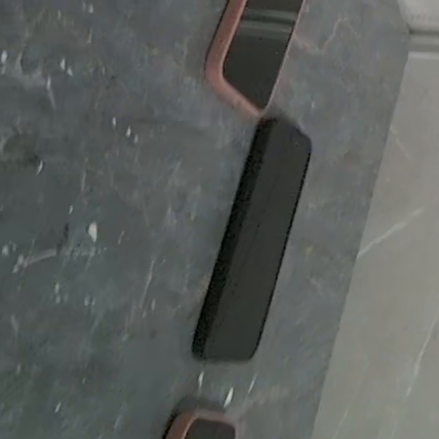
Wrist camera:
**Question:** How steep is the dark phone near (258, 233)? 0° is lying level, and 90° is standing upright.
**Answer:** 1 degree

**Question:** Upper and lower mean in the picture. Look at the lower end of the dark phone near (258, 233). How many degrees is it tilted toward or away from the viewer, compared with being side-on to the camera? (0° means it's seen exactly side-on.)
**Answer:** 5 degrees toward

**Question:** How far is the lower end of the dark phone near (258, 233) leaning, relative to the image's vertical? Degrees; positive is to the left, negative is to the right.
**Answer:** 16

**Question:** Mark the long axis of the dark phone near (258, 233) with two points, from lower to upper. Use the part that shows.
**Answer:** (222, 361) and (291, 119)

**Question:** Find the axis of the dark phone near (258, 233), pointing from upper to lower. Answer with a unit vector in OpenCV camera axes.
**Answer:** [-0.22, 0.97, -0.09]

